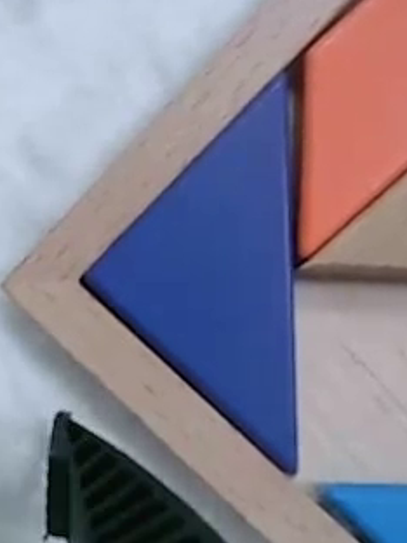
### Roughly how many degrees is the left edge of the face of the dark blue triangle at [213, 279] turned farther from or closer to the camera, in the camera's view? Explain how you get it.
Normal (right, down, forward): (0.09, -0.09, -0.99)
Result: 6° closer.

